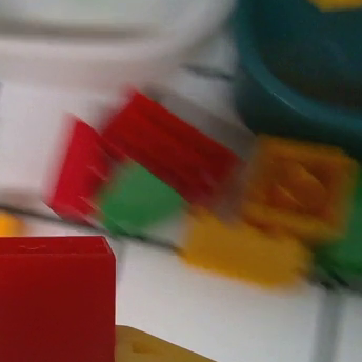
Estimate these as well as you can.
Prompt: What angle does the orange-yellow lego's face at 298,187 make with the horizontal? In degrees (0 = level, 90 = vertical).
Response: 6°.

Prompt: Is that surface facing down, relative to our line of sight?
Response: No.

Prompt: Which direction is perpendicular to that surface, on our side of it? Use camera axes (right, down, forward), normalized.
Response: [0.02, -0.17, -0.99]

